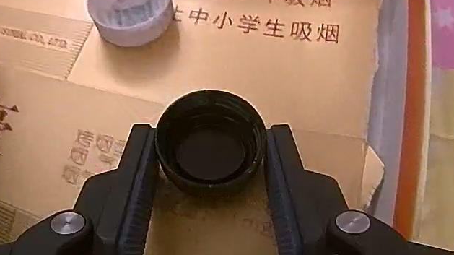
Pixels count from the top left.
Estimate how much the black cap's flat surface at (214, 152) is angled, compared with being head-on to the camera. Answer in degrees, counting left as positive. 7
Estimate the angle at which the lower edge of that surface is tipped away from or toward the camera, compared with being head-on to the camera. 3 degrees away.
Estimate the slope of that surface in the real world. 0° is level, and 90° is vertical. 20 degrees.
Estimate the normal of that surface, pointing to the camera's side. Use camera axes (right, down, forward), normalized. x=-0.09, y=-0.01, z=-1.00
